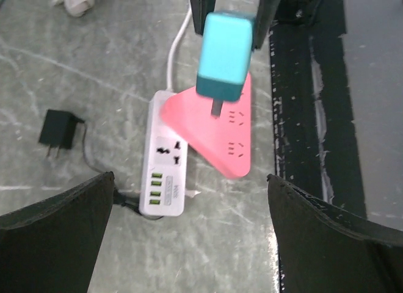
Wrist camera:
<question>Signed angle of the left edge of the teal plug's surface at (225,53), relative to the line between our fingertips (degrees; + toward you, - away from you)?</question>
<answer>-12</answer>
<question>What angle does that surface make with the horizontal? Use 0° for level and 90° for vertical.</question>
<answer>43°</answer>
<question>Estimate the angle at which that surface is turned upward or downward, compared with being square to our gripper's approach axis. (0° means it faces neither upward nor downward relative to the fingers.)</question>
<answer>up by 23°</answer>
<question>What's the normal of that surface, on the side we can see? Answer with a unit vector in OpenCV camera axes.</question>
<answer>[-0.21, 0.45, -0.87]</answer>
